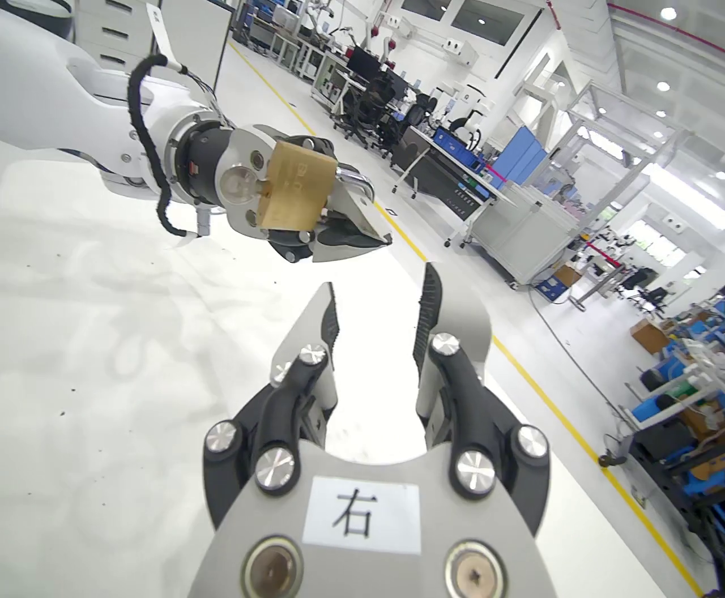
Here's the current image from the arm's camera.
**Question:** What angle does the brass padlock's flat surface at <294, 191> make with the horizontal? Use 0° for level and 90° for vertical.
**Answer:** 69°

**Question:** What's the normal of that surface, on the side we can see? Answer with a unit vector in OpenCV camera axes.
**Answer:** x=0.35, y=0.47, z=-0.81

